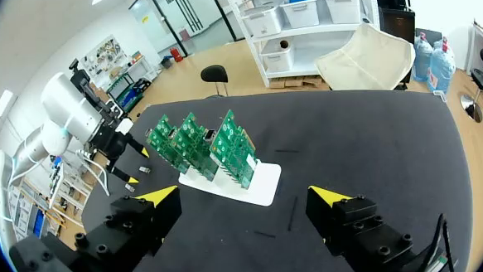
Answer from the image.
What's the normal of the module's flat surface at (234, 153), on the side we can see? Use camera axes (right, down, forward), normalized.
x=0.85, y=0.07, z=-0.53
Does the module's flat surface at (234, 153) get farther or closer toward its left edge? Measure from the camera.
Closer.
